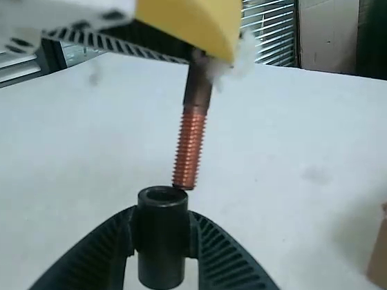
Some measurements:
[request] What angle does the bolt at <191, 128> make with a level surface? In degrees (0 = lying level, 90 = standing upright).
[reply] 61°
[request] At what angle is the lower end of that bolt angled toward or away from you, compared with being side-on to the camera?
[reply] 1° away
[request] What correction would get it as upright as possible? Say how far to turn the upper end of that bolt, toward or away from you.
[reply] turn it 26° toward me
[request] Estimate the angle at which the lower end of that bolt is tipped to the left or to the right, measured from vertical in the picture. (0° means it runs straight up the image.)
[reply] 9° left
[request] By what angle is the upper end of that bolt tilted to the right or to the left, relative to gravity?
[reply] 16° right
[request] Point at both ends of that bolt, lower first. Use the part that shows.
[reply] <182, 189> and <201, 62>
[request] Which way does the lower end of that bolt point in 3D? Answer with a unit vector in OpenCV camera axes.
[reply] (-0.15, 0.99, 0.07)
